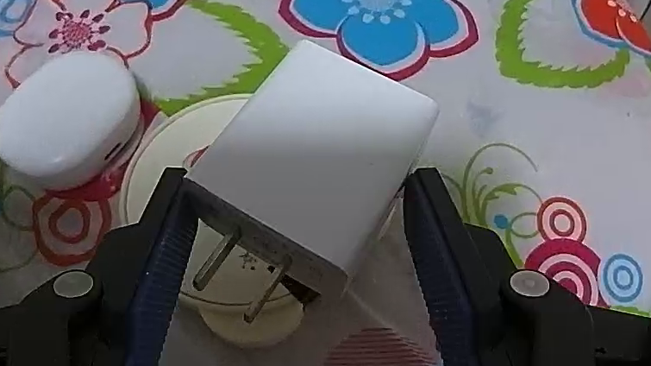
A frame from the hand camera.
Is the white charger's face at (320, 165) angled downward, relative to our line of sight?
no

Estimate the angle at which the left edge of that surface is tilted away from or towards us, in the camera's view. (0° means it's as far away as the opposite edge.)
3° towards

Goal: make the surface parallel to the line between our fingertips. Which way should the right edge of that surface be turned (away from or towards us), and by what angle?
turn it 1° towards us

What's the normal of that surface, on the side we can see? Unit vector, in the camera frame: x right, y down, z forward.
[0.05, -0.43, -0.90]

